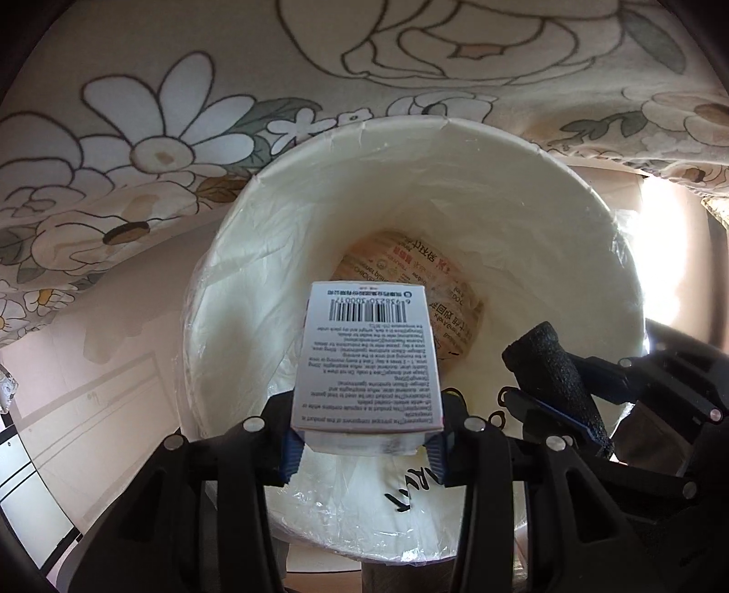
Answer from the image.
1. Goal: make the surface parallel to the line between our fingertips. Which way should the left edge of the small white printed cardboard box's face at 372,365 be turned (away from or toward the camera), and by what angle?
turn it away from the camera by 2°
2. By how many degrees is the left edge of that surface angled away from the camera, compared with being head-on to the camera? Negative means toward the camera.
-4
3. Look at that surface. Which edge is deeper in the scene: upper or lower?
the upper edge
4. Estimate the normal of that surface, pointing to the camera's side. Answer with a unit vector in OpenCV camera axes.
x=0.04, y=-0.65, z=-0.76
